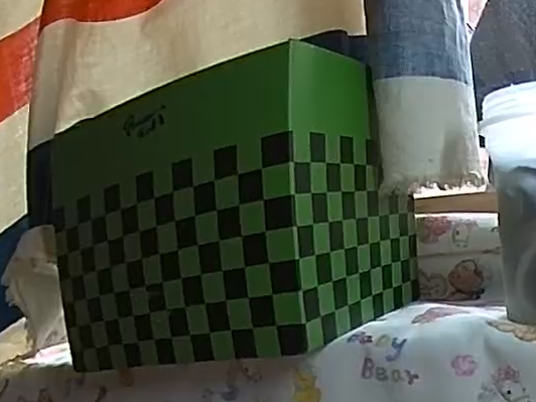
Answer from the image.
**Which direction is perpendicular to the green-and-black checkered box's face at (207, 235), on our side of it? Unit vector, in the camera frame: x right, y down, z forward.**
x=-0.57, y=0.03, z=-0.82

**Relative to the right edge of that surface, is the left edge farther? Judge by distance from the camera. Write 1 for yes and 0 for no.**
1

